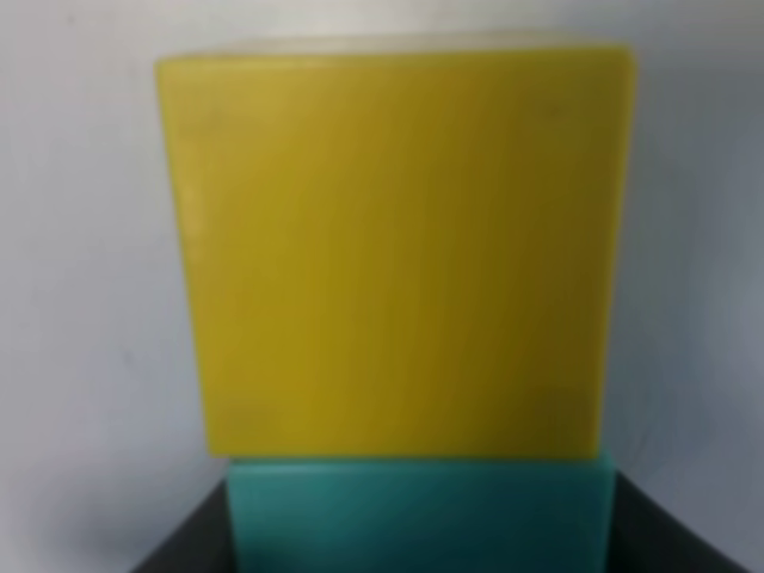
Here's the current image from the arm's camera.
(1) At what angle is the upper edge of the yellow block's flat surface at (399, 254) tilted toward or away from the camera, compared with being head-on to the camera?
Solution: Toward by 18°
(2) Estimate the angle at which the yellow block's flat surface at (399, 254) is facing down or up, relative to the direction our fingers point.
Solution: Up by 1°
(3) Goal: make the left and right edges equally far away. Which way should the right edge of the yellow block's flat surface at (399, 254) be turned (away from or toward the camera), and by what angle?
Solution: 0°
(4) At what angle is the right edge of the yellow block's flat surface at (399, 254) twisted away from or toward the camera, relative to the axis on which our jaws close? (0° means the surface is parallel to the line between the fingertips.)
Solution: Toward by 1°
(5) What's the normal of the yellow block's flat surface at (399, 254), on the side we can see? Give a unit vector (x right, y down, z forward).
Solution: (-0.02, 0.36, -0.93)
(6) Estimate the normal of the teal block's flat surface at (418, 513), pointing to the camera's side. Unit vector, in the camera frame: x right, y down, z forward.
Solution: (-0.03, 0.34, -0.94)
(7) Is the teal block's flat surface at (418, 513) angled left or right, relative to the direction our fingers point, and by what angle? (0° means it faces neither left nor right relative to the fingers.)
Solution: Left by 2°
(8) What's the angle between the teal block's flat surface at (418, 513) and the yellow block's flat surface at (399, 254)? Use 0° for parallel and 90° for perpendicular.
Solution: 1°
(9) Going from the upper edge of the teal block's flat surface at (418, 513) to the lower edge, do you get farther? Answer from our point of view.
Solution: Yes
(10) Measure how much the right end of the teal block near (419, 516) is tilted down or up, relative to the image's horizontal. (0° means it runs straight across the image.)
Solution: Up by 1°
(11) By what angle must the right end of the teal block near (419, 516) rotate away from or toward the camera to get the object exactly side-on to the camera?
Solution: 0°
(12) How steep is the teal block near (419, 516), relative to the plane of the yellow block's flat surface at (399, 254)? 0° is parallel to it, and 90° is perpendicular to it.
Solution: 1°
